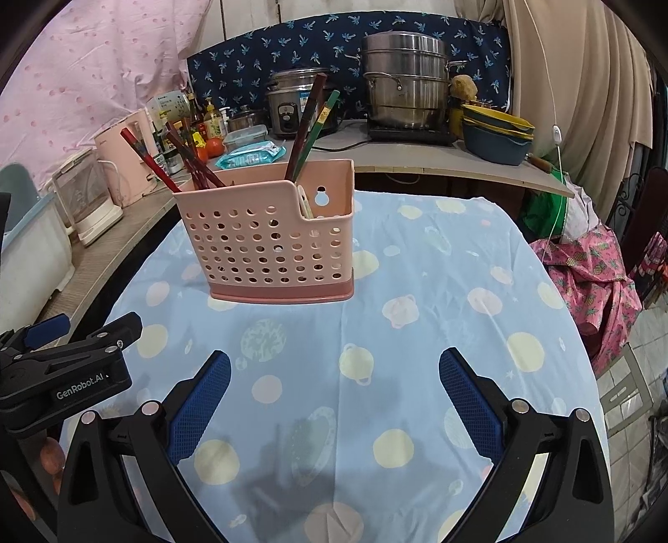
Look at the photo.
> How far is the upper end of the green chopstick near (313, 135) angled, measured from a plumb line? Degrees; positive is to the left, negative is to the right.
-31
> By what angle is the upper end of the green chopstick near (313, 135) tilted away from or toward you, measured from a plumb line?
away by 16 deg
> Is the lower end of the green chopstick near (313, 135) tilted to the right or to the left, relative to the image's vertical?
left
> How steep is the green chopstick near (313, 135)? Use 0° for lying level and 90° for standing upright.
56 deg
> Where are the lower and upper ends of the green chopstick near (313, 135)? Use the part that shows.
(292, 181) and (337, 90)
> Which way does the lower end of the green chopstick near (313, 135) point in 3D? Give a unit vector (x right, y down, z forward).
(-0.42, 0.82, 0.38)
